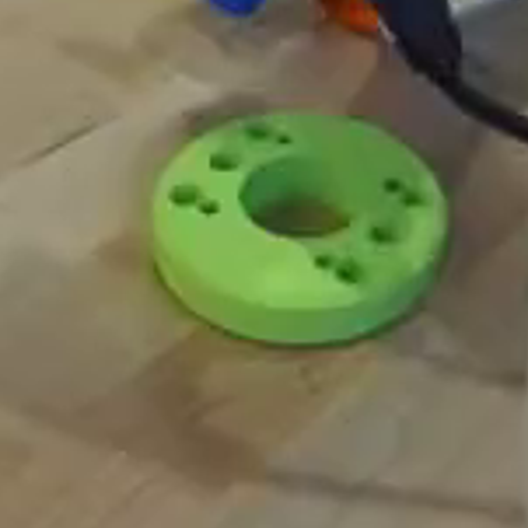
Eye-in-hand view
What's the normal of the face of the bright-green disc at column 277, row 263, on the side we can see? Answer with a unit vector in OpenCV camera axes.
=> [0.02, -0.70, -0.71]
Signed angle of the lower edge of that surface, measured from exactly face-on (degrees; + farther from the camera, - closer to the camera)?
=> -44
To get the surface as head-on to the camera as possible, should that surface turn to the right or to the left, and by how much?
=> turn it to the left by 2 deg
